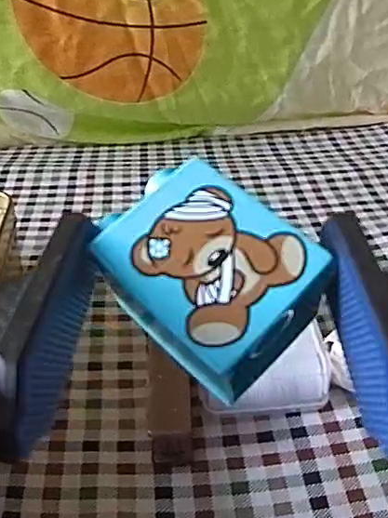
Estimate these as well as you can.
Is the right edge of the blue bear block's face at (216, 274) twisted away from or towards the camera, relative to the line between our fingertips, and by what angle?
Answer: 6° towards
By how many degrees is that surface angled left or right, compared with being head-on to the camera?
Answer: 4° left
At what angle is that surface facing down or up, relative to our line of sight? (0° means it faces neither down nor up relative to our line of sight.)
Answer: 23° up
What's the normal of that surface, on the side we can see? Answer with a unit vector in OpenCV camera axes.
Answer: [-0.10, -0.42, -0.90]
